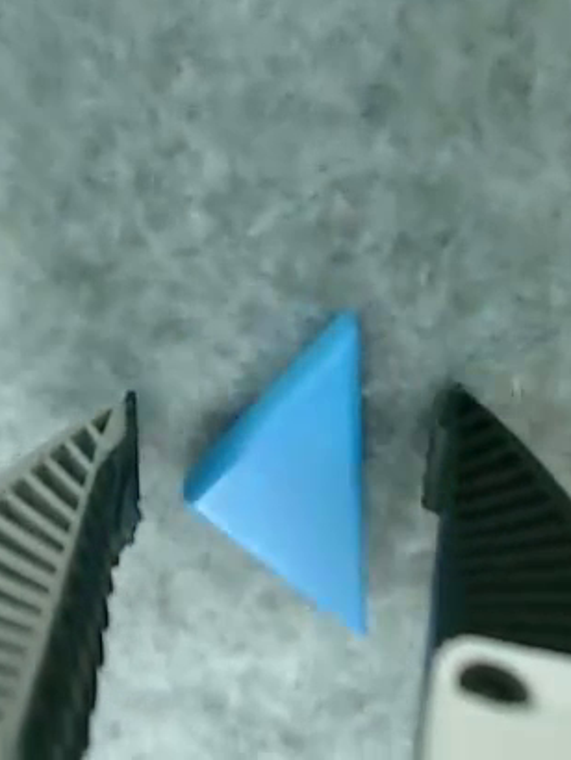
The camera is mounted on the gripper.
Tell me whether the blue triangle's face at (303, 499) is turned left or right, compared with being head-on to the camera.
right
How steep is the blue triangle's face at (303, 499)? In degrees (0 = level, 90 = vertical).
4°
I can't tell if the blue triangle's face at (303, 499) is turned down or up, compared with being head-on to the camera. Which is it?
down
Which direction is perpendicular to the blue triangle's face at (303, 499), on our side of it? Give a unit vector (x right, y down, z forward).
x=0.17, y=0.45, z=-0.88
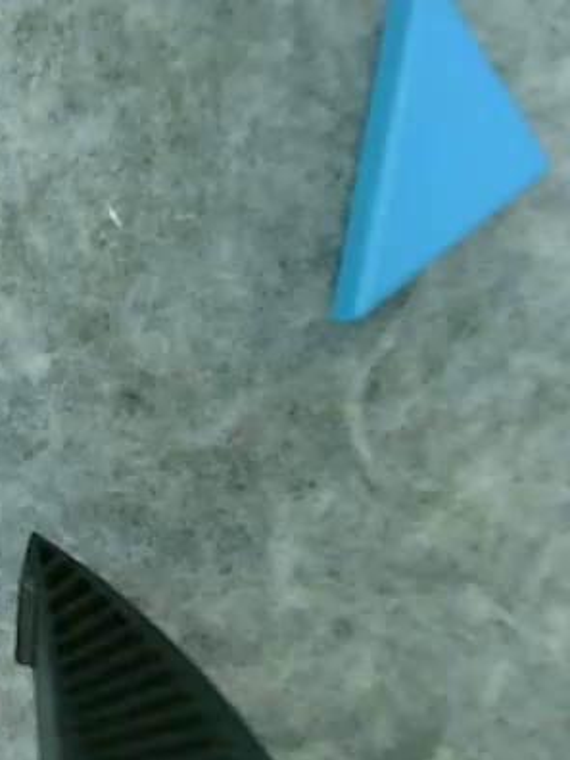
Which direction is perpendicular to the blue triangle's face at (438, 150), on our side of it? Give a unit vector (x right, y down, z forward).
x=0.38, y=0.10, z=-0.92
